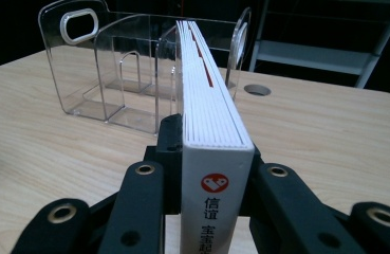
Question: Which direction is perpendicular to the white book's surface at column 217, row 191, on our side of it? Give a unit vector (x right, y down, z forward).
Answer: (0.06, 0.48, -0.88)

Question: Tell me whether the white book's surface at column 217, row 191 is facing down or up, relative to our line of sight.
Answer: down

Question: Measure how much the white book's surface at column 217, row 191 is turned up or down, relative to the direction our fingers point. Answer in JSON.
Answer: {"direction": "down", "degrees": 11}

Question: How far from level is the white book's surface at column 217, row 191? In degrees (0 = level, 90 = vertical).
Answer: 83°

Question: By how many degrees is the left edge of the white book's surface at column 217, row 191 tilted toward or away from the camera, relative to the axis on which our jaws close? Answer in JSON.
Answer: {"direction": "none", "degrees": 0}

